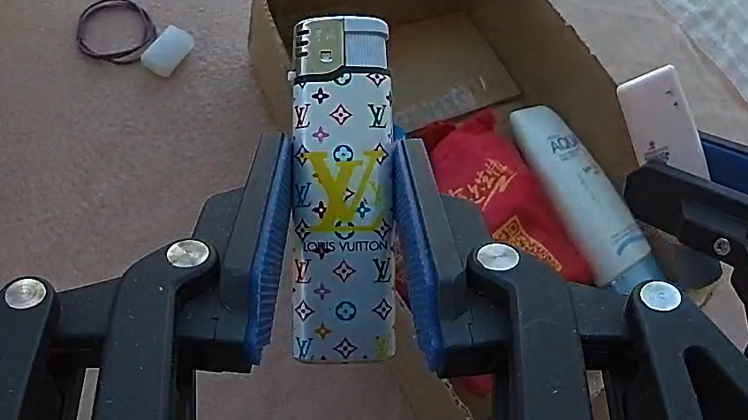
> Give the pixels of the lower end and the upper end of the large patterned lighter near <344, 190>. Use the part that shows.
<347, 362> and <340, 16>
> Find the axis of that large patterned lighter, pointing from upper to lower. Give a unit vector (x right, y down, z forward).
x=0.03, y=1.00, z=0.03
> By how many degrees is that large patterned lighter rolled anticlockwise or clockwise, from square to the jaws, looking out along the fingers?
1 deg anticlockwise
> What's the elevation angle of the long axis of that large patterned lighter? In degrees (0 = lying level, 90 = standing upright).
23 deg
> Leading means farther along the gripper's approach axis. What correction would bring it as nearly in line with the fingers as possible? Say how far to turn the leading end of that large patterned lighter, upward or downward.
turn it 55 deg downward
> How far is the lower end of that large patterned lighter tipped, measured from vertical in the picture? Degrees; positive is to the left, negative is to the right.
-1
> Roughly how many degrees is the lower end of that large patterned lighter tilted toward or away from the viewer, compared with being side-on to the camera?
0 deg
